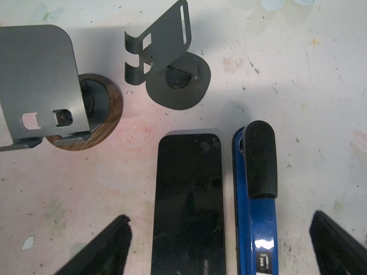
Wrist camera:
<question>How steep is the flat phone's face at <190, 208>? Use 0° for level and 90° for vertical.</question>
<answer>2 deg.</answer>
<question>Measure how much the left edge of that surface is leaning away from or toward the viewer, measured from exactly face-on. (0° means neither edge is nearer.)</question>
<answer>7 deg away.</answer>
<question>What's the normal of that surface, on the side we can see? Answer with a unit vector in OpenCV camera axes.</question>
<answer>[-0.15, -0.22, -0.96]</answer>
